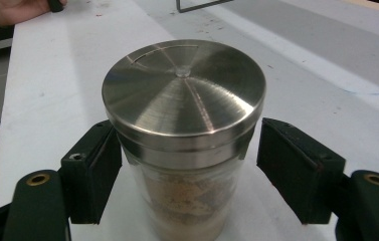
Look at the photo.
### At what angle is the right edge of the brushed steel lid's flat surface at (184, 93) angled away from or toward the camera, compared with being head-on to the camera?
4° toward.

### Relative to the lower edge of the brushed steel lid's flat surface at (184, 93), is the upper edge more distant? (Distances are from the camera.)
Yes.

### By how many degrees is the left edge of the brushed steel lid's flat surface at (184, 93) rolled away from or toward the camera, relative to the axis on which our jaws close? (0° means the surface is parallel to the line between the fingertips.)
6° away.

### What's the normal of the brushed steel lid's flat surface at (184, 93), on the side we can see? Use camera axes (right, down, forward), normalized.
(-0.02, -0.68, -0.73)

